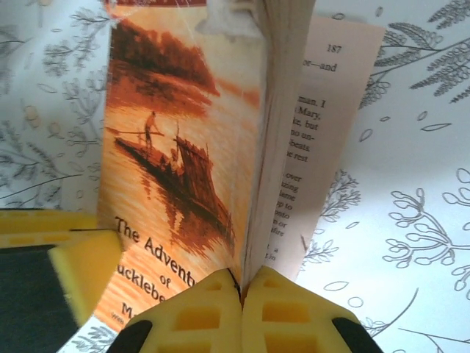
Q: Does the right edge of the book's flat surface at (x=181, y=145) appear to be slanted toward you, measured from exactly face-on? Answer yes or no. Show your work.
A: Normal (right, down, forward): x=-0.55, y=0.17, z=-0.82
Result: Yes
